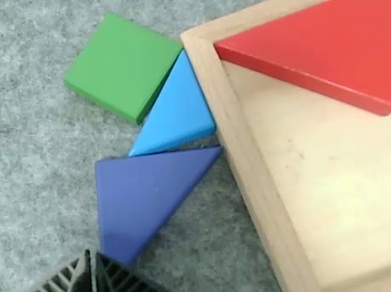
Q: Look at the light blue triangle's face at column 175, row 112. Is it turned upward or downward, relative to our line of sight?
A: upward
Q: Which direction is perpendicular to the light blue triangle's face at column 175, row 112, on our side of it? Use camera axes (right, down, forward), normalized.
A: x=0.02, y=-0.37, z=-0.93
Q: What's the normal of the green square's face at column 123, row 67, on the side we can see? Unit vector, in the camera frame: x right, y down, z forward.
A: x=0.04, y=-0.36, z=-0.93
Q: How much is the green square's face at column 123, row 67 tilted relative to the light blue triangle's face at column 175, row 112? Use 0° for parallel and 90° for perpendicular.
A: 1°
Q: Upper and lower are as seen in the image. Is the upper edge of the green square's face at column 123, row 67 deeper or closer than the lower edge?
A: deeper
